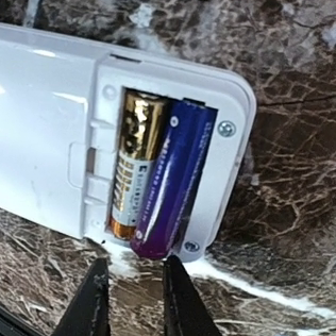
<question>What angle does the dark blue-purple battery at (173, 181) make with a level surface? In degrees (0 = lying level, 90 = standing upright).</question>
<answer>8 degrees</answer>
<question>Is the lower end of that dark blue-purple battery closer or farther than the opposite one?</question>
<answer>farther</answer>
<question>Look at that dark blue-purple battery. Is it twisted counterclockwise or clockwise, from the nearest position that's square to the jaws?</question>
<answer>clockwise</answer>
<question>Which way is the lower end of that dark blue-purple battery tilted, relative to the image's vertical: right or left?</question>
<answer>left</answer>
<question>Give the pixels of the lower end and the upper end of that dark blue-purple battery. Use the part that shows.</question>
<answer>(146, 258) and (198, 104)</answer>
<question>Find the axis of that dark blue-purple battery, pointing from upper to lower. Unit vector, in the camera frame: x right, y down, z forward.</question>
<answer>(-0.27, 0.85, 0.45)</answer>
